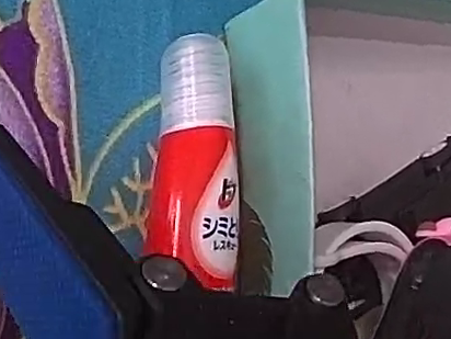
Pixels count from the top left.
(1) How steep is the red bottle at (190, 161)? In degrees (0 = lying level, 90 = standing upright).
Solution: 1 degree.
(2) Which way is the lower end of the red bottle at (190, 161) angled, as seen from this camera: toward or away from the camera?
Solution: Toward the camera.
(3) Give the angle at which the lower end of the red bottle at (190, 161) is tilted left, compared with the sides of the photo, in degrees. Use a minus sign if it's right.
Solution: 7
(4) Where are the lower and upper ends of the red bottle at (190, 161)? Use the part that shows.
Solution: (167, 287) and (200, 33)
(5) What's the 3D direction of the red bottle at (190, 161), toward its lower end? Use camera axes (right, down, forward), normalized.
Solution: x=-0.06, y=0.96, z=-0.28
